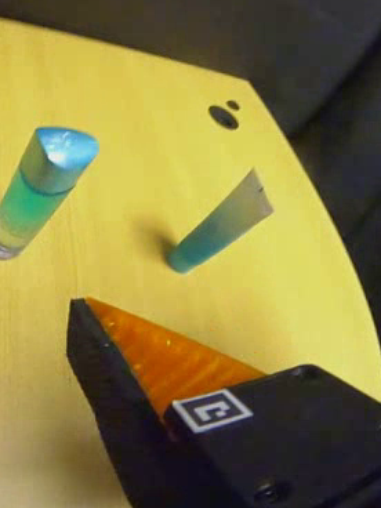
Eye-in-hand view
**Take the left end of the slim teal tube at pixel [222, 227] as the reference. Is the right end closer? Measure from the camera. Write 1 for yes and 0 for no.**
1

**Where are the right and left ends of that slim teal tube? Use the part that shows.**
[269, 183] and [172, 268]

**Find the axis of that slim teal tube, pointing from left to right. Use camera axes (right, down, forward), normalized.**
[0.48, -0.42, -0.77]

